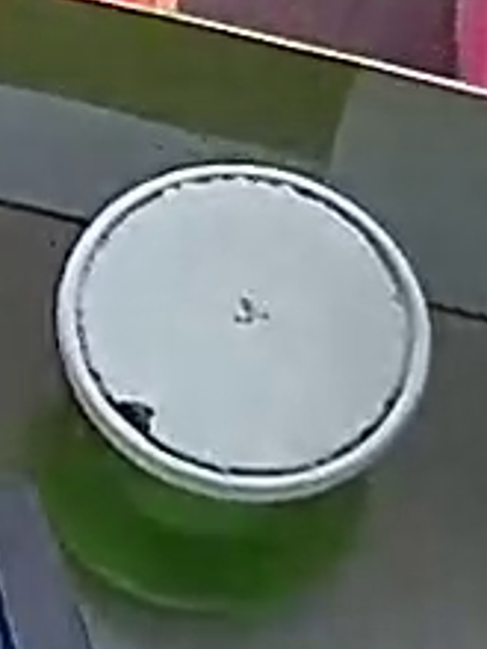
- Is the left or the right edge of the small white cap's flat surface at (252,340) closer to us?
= the left edge
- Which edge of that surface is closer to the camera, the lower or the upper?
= the lower edge
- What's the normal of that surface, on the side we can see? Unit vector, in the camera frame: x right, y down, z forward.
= (0.16, -0.51, -0.84)
